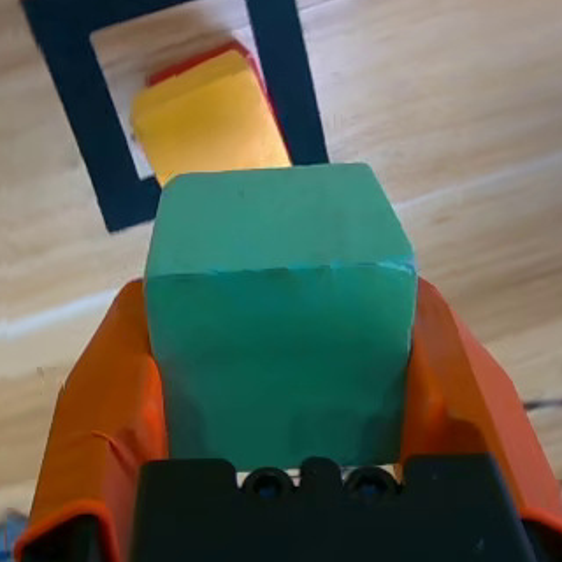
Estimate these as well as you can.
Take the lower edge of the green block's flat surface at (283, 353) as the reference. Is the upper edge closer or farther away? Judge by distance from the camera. Closer
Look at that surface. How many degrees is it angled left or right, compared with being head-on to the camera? 4 degrees right
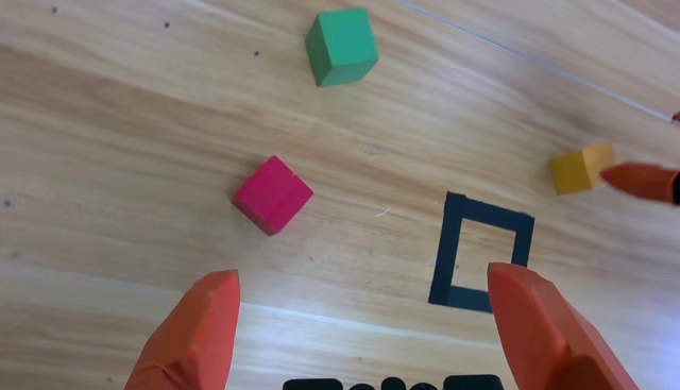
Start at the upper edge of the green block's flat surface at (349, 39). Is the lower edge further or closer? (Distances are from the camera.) Closer
